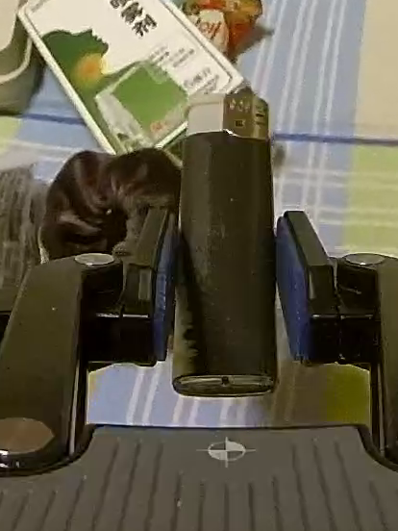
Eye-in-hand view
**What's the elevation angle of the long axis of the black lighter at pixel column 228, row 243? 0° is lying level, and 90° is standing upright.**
16 degrees.

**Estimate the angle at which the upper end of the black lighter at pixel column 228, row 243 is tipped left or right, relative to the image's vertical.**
0 degrees.

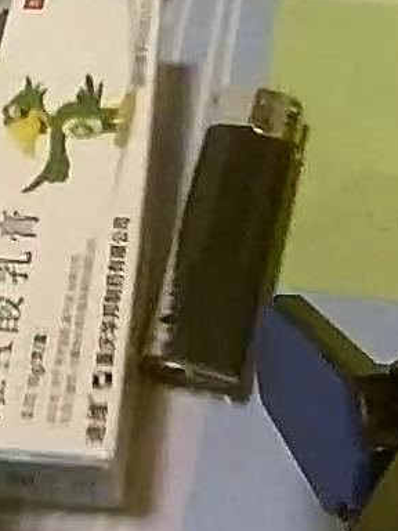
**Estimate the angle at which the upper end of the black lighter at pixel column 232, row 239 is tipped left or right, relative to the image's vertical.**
14 degrees right.

